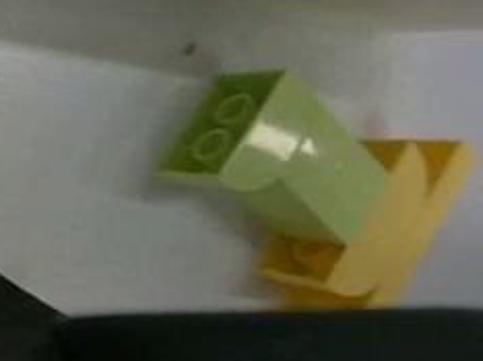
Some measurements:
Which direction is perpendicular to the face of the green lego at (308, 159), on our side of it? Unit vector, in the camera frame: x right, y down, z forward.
(0.68, 0.05, -0.73)

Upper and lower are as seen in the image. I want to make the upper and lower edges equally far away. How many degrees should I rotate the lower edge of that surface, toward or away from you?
Turn it toward me by 2°.

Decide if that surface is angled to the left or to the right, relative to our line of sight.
Right.

